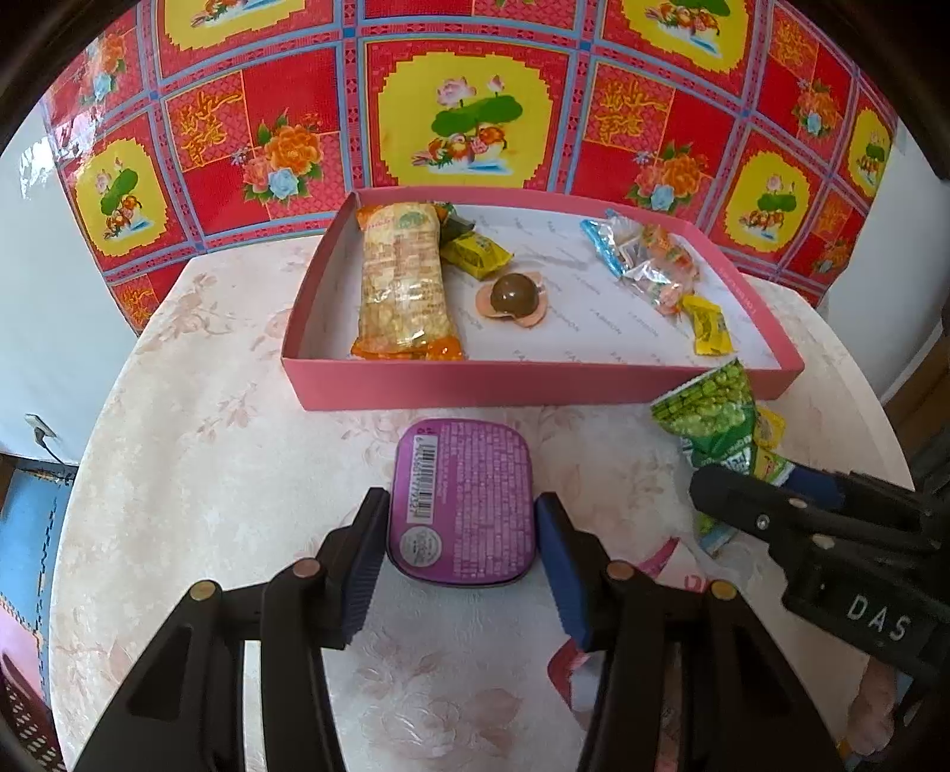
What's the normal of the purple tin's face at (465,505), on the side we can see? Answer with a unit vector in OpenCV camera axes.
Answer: (0.12, -0.63, -0.77)
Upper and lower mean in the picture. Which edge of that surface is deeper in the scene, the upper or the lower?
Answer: the upper edge
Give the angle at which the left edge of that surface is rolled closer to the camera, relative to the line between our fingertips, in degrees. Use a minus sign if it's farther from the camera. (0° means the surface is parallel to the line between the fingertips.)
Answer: 4
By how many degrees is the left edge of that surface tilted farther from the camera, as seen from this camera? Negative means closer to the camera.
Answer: -6
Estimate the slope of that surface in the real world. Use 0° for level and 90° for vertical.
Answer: 2°
